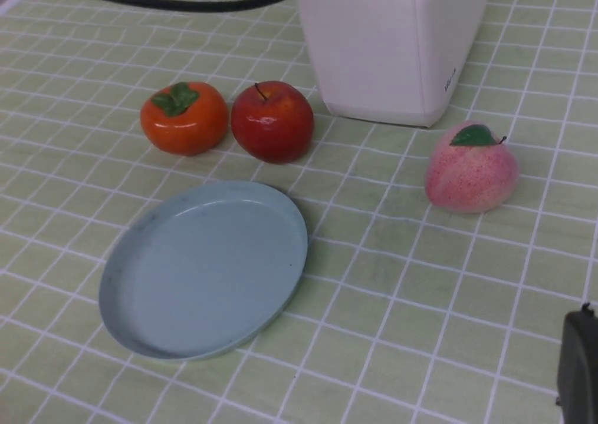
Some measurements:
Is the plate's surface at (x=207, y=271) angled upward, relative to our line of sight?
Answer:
yes
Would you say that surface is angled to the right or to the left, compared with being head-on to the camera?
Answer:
to the left
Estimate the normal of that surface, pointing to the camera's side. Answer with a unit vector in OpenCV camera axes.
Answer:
(-0.29, -0.60, -0.74)
